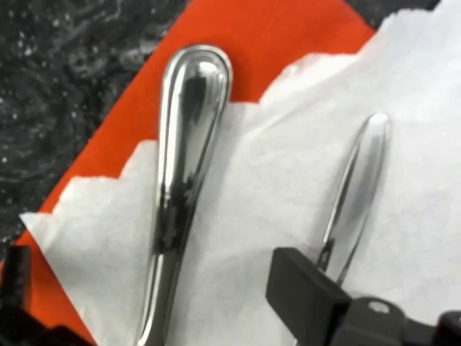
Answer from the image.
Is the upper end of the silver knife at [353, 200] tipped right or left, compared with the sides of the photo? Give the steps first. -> Ends: upper [378, 113]; lower [330, 282]
Result: right
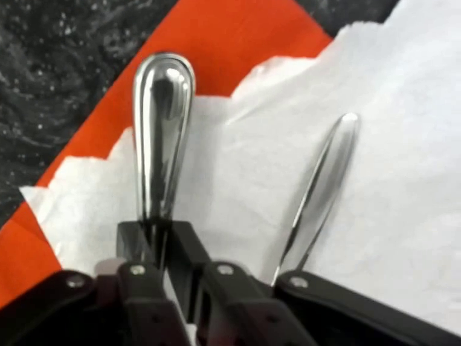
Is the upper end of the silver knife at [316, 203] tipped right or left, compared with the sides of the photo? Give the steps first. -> Ends: upper [353, 113]; lower [281, 288]
Result: right
